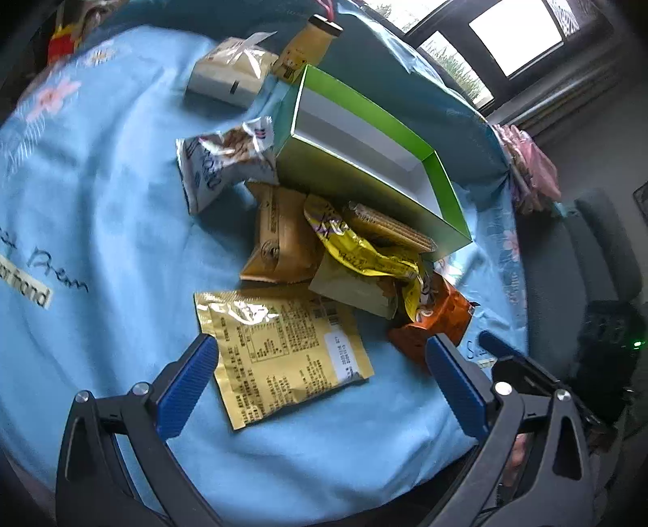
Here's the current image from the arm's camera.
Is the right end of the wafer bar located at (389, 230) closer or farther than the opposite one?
farther
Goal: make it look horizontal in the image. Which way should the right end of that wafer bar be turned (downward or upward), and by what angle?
turn it upward by 23 deg
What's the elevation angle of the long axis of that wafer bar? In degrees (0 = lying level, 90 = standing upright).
5 deg
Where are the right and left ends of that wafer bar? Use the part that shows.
(435, 250) and (342, 211)
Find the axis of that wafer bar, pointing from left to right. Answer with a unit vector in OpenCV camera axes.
[0.86, 0.23, 0.45]
